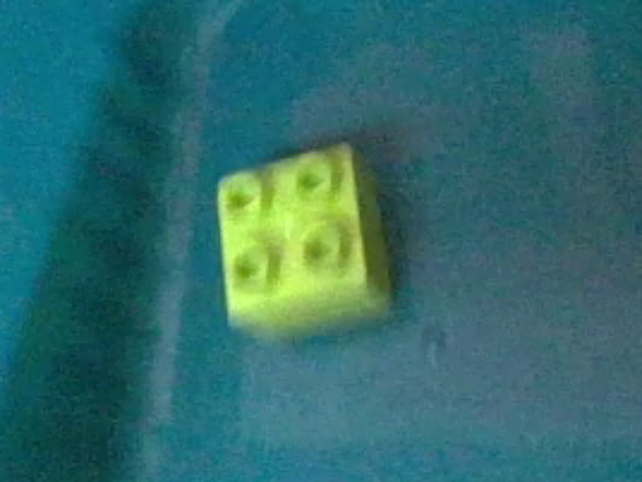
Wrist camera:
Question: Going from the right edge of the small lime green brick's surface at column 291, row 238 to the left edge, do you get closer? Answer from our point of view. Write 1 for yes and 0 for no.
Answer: 0

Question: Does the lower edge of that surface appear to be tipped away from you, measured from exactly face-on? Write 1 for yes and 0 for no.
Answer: 0

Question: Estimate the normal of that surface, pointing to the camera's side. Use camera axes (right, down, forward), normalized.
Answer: x=-0.34, y=-0.30, z=-0.89

